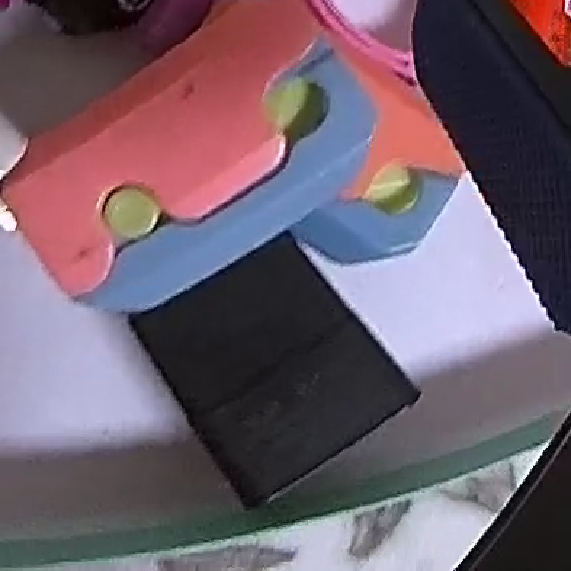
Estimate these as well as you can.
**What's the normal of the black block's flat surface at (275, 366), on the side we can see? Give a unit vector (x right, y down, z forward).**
x=0.16, y=0.04, z=-0.99

